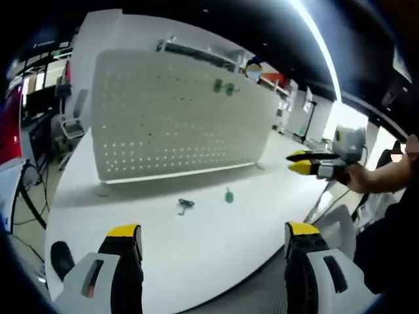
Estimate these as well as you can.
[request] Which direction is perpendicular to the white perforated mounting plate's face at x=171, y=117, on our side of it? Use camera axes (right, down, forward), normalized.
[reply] [0.51, 0.48, -0.71]
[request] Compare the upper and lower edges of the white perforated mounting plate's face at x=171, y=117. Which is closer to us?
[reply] Upper.
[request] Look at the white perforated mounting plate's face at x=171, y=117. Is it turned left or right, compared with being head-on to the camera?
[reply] Right.
